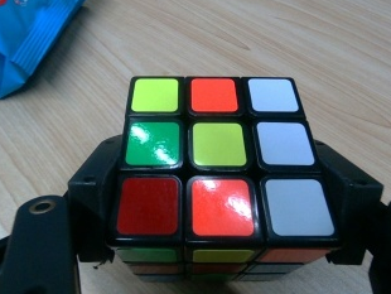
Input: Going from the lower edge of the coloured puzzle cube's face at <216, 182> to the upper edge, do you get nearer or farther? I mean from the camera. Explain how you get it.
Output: Normal (right, down, forward): (0.02, -0.54, -0.84)
Result: farther
